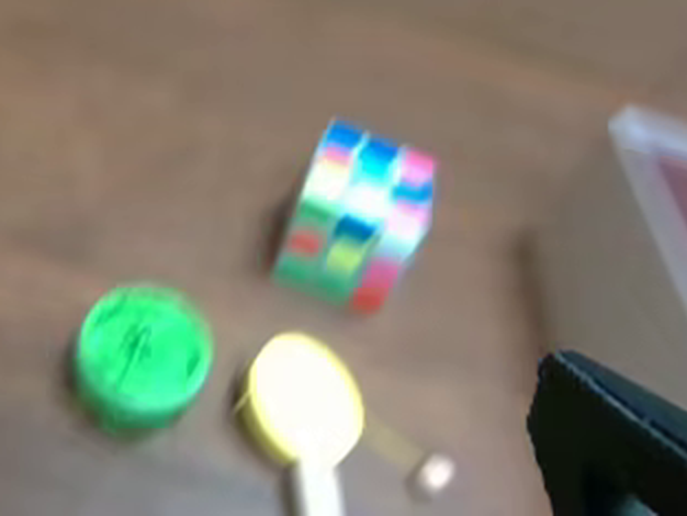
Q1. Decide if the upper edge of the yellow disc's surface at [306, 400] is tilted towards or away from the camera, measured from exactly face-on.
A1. away from the camera

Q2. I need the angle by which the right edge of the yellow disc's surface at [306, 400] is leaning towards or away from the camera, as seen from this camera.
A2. 32 degrees away from the camera

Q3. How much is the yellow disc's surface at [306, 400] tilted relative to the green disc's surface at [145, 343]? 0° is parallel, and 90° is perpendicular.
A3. 7 degrees

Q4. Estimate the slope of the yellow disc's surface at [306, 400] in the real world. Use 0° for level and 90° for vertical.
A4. 8 degrees

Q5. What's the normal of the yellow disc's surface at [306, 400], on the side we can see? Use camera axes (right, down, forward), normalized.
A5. (0.49, -0.60, -0.63)

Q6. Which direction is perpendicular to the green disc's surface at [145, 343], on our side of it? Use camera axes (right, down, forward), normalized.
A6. (0.38, -0.64, -0.67)

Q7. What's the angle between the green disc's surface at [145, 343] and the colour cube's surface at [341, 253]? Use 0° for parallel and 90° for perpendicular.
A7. 89 degrees

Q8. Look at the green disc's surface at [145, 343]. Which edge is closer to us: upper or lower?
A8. the lower edge

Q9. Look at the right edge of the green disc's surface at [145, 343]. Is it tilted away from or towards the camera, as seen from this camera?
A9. away from the camera

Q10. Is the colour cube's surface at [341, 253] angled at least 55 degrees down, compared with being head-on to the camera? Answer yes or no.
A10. no

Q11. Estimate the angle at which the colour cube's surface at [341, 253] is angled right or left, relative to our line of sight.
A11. 11 degrees left

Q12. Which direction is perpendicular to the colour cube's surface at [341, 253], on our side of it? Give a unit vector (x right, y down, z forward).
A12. (-0.14, 0.66, -0.74)

